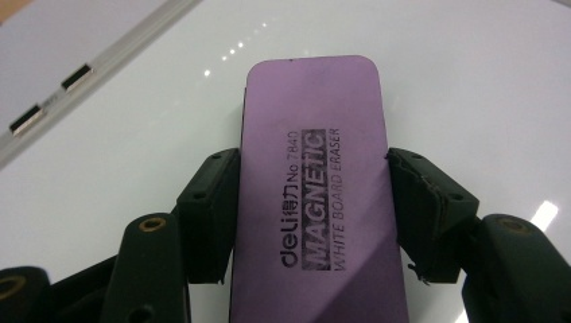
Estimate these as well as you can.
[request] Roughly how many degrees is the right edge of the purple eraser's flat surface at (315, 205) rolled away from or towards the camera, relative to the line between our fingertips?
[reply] 4° towards the camera.
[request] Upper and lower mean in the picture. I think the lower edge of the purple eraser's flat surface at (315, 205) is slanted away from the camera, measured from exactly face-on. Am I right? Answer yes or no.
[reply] No.
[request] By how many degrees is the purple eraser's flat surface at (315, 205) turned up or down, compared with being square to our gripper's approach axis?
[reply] 39° up.
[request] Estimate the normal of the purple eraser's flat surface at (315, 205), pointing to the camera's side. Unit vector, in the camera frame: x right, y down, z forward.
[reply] x=-0.07, y=-0.36, z=-0.93
